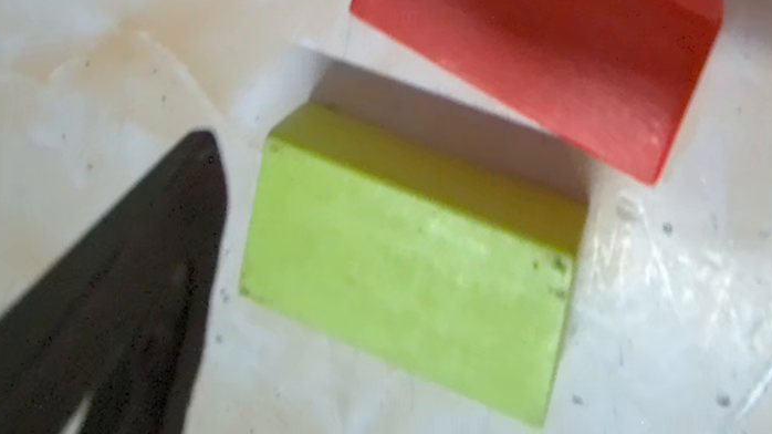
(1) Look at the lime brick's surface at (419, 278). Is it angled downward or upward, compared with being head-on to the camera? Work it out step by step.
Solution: Normal (right, down, forward): [-0.39, 0.48, -0.78]
Result: Down
